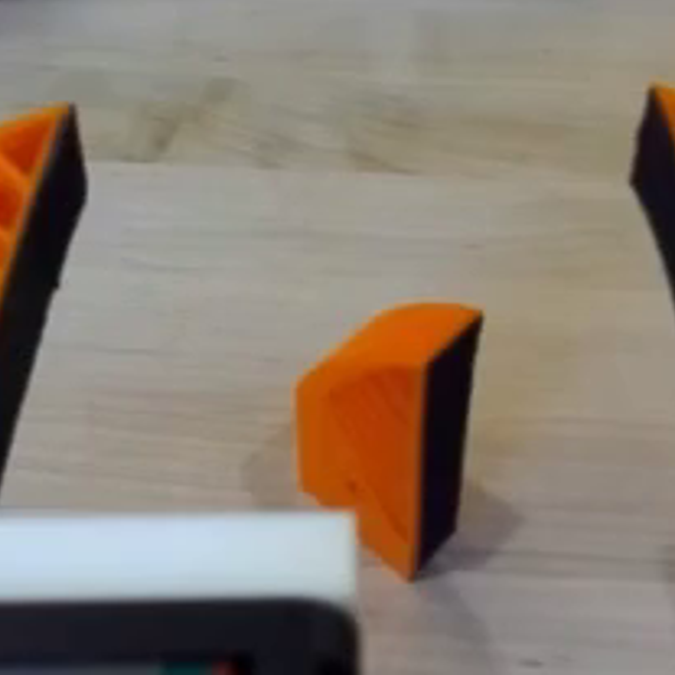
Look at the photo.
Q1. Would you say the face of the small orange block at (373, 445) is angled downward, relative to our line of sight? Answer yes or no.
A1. yes

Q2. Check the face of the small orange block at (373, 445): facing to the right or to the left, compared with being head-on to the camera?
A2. left

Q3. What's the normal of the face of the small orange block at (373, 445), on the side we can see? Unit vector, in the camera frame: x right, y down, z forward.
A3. x=-0.67, y=0.60, z=-0.44

